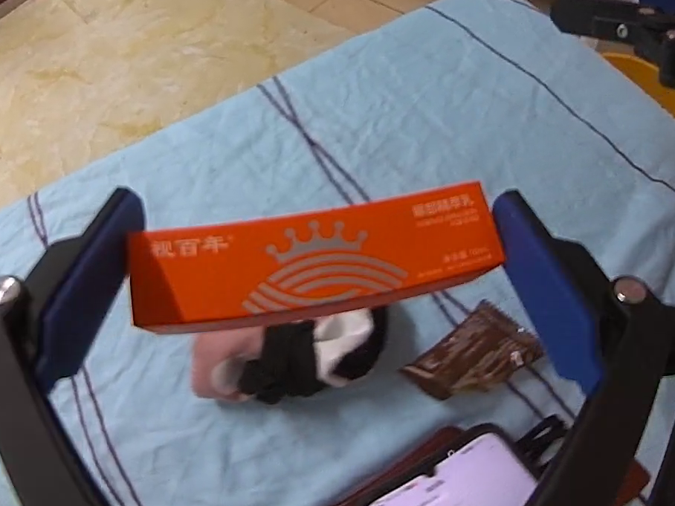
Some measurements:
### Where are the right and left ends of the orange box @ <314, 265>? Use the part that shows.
<496, 222> and <128, 287>

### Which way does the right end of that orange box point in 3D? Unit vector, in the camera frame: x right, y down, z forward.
x=0.97, y=-0.19, z=0.14

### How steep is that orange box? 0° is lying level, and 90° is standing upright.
7 degrees

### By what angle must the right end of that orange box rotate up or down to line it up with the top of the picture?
Turn it 10 degrees down

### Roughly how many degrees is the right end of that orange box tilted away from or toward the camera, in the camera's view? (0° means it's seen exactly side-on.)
6 degrees away

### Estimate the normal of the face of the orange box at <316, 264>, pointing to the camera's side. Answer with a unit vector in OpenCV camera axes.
x=0.09, y=-0.24, z=-0.97

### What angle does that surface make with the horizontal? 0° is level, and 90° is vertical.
14 degrees

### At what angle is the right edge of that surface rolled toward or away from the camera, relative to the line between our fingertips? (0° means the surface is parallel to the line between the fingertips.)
2 degrees away

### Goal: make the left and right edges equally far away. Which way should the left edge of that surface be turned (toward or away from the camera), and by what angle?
Turn it 3 degrees away from the camera

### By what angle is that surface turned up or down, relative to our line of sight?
12 degrees up

